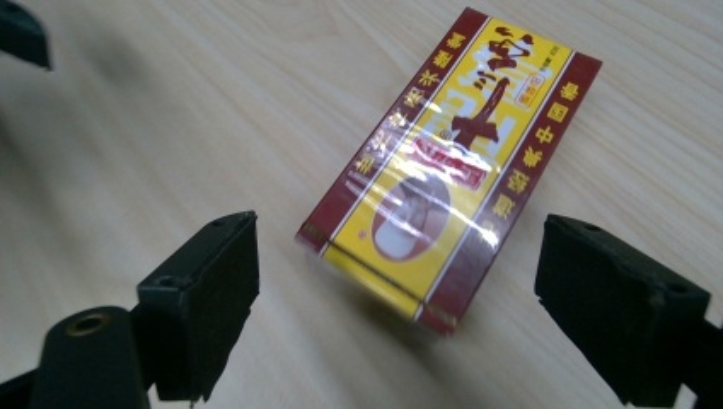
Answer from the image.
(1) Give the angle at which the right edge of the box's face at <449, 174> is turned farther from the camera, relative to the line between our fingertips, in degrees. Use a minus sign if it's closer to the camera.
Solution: -4
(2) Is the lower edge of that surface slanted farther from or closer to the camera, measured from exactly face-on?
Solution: Closer
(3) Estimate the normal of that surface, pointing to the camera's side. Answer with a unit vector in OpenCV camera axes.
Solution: x=-0.07, y=-0.36, z=-0.93
